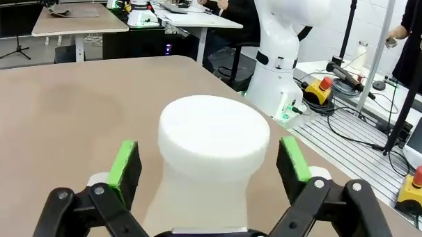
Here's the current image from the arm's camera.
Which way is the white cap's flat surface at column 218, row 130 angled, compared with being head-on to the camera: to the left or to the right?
Right
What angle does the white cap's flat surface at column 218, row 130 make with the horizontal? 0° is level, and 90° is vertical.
3 degrees
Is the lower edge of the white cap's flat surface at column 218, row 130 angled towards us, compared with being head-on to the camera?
Yes
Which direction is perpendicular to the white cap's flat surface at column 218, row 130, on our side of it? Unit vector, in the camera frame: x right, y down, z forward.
(0.13, -0.82, -0.55)
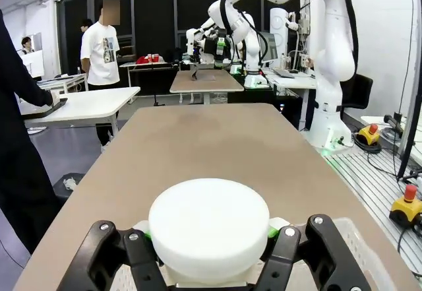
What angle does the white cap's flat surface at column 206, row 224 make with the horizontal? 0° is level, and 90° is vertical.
6 degrees
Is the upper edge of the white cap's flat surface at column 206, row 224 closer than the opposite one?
No
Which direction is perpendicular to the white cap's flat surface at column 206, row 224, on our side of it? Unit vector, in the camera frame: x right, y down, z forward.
(-0.05, -0.87, -0.50)
